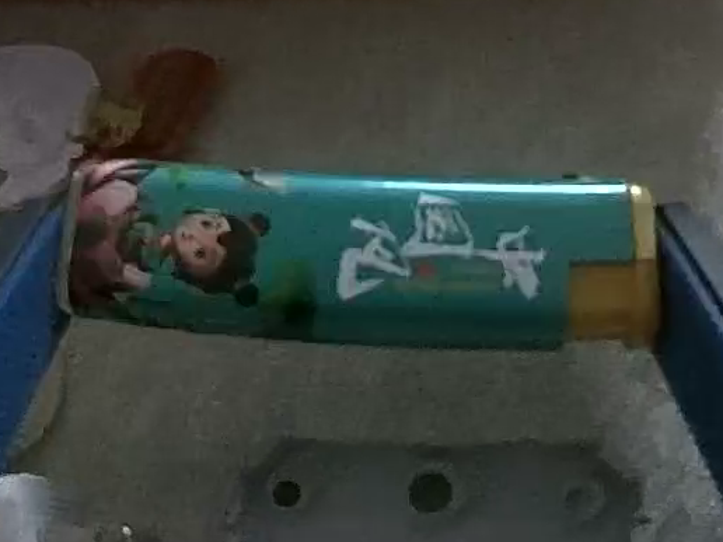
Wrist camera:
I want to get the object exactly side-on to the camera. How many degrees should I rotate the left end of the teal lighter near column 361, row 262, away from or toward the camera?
Turn it 4° toward the camera.
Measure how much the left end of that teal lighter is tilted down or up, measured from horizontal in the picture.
4° up.
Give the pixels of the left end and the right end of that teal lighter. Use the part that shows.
column 64, row 232 and column 660, row 269
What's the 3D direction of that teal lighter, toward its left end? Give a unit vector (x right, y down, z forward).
[-1.00, -0.07, 0.07]
